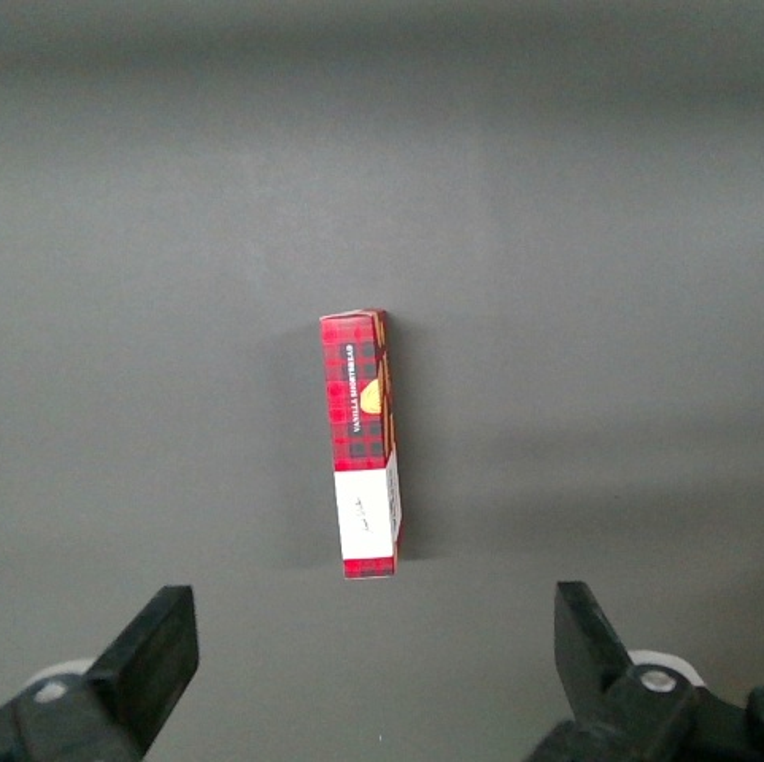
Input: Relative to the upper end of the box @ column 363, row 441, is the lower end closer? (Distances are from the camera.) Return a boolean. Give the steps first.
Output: Ends: lower column 374, row 577; upper column 353, row 310
Axis, upper to lower (right, down, forward): x=0.07, y=0.98, z=0.17
Result: False
